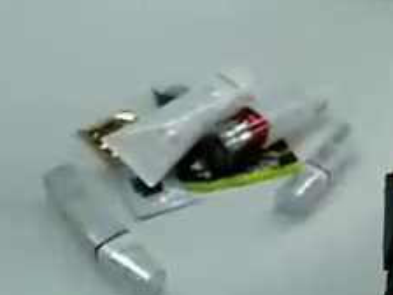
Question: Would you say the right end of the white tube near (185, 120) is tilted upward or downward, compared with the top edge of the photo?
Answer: Up

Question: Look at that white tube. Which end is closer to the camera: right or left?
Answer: Left

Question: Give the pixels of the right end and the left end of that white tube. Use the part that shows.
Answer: (246, 74) and (122, 164)

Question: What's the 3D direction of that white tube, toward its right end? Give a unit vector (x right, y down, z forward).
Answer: x=0.62, y=-0.52, z=0.59

